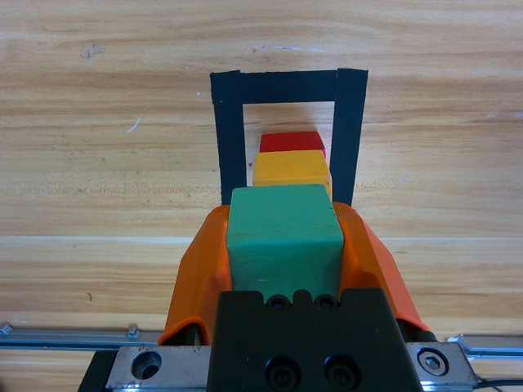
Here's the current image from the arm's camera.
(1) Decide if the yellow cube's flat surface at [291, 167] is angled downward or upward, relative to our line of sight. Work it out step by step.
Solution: Normal (right, down, forward): (-0.02, -0.84, -0.54)
Result: up
